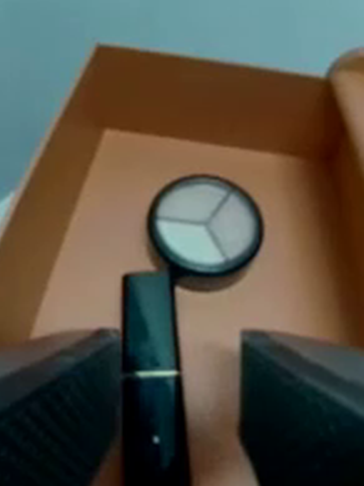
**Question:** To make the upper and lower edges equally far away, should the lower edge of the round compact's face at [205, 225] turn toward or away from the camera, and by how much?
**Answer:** Turn it away from the camera by 32°

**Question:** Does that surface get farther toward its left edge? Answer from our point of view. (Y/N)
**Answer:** N

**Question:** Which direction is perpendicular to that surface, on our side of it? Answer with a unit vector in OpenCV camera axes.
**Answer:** [0.09, -0.49, -0.87]

